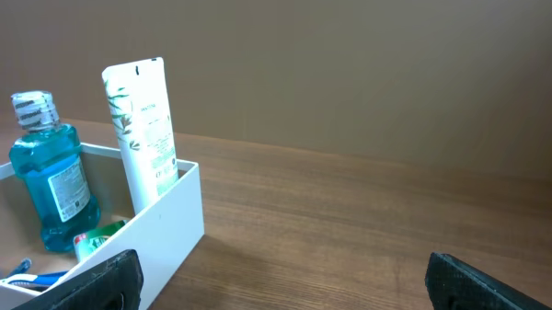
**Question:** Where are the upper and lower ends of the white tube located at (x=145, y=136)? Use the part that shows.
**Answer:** (x=133, y=58) and (x=157, y=209)

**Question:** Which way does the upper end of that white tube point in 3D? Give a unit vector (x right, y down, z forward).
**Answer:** (0.00, -0.94, -0.34)

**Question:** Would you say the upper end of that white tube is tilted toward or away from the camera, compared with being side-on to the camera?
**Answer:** toward

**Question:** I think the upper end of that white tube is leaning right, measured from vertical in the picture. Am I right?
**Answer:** nope

